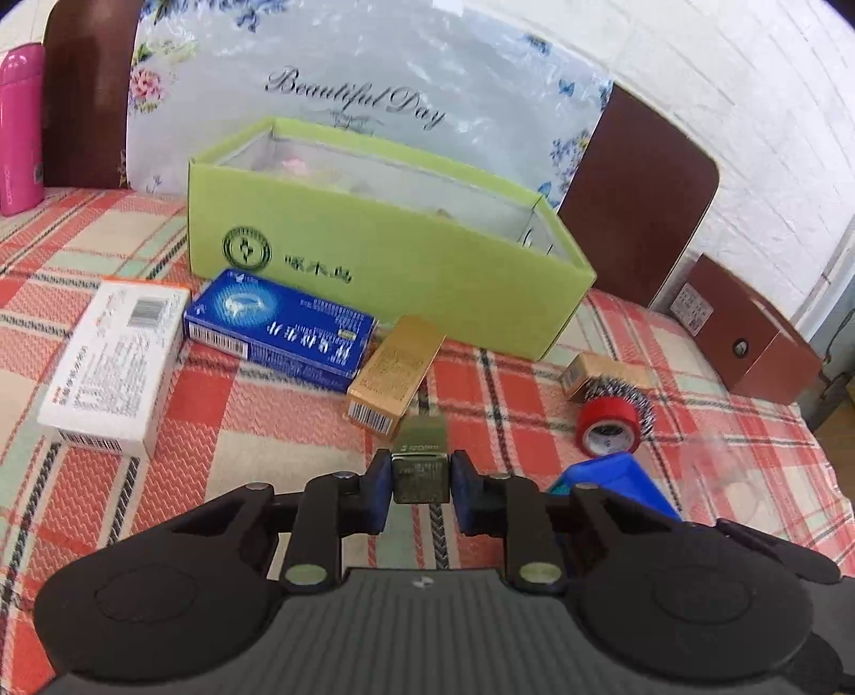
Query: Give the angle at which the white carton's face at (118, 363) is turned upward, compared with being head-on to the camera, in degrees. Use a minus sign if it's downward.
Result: 42
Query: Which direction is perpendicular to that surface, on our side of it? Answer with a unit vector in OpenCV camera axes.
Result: [0.36, -0.68, -0.63]
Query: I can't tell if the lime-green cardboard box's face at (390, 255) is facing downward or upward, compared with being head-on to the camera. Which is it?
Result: down
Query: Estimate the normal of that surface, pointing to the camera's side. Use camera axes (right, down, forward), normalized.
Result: [-0.01, 0.68, -0.73]
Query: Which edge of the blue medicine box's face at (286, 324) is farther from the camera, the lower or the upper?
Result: upper
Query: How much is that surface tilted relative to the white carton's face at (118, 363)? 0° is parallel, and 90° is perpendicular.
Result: 2 degrees
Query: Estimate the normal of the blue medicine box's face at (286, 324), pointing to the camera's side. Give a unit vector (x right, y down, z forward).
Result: [0.33, -0.69, -0.64]
